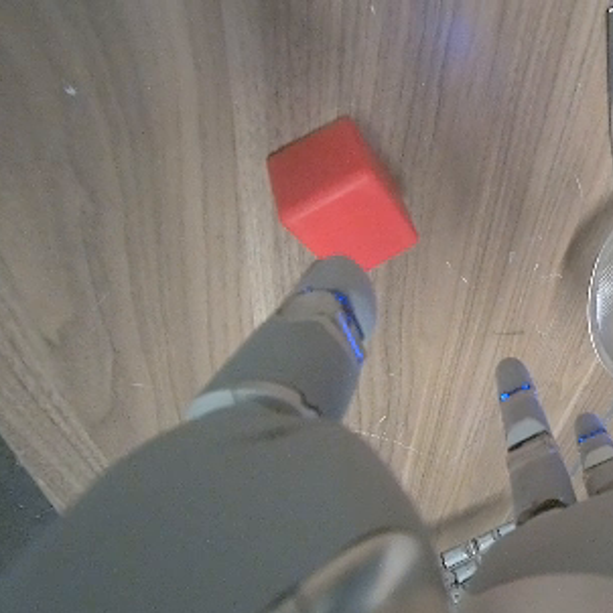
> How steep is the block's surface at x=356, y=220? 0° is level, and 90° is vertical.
6°.
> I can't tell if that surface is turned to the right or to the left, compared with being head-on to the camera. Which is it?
Right.
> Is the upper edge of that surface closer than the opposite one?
Yes.
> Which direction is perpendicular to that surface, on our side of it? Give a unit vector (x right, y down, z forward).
[0.15, 0.62, -0.77]
